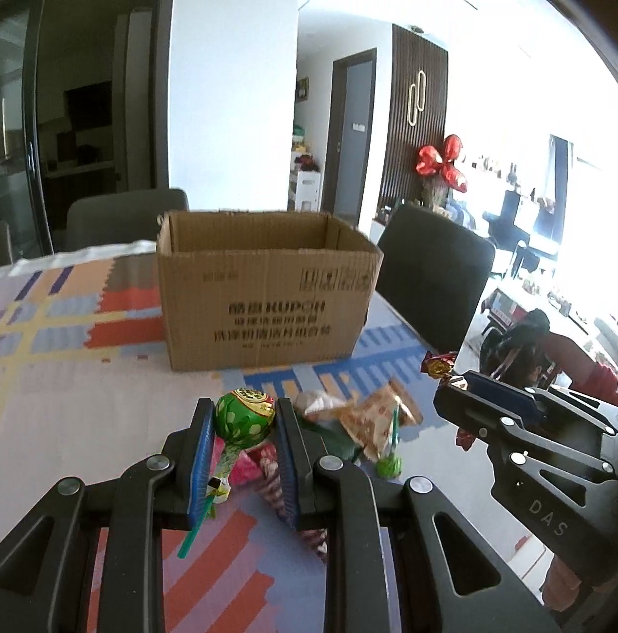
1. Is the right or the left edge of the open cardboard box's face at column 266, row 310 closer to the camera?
The left edge.
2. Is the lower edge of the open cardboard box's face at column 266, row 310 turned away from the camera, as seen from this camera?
Yes.
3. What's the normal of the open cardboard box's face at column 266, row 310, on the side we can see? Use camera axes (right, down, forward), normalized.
x=0.30, y=0.59, z=-0.75
